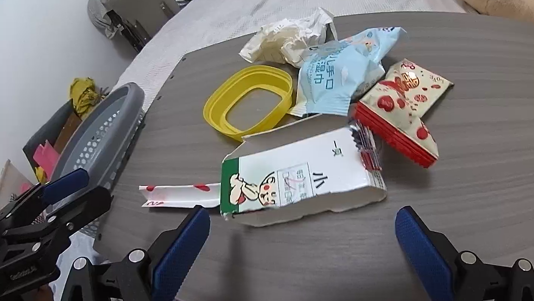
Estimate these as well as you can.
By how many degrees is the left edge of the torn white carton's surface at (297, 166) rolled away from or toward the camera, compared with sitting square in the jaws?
16° away
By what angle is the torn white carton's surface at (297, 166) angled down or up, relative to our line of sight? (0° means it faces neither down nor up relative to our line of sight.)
26° up
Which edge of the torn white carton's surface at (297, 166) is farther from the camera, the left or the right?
left
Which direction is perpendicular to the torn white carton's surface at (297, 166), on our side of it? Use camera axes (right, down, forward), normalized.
x=-0.39, y=-0.49, z=-0.78
